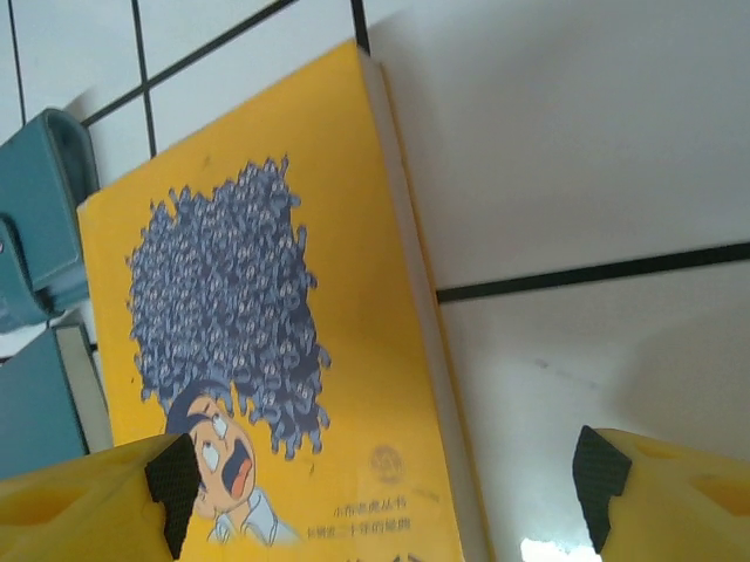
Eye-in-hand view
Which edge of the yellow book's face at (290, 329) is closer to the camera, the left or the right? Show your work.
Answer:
Normal (right, down, forward): [-0.51, 0.03, -0.86]
Result: The right edge.
